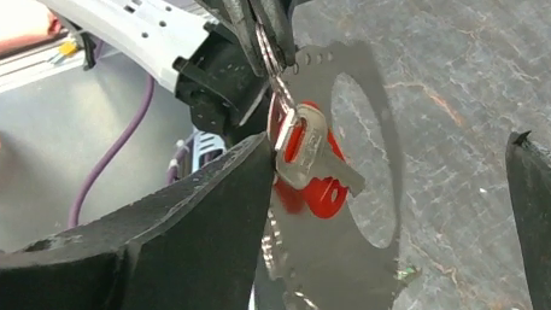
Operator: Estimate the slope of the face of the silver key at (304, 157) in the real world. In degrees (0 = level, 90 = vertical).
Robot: 80 deg
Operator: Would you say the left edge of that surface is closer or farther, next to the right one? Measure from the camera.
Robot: closer
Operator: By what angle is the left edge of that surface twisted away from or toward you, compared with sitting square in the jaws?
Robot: 29 deg toward me
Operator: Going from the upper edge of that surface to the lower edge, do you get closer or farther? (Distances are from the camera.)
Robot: farther
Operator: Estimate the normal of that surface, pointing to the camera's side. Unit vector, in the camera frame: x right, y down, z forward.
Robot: x=0.31, y=0.53, z=-0.79
